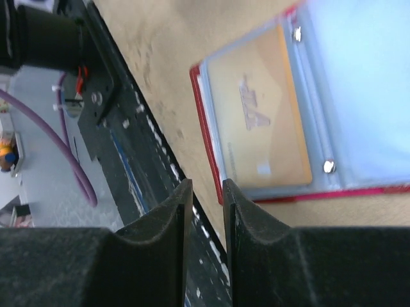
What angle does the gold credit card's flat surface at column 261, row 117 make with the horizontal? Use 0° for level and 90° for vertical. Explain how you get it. Normal (right, down, forward): [-0.70, 0.08, -0.71]
Up: [-0.69, 0.06, -0.72]
Result: 1 deg
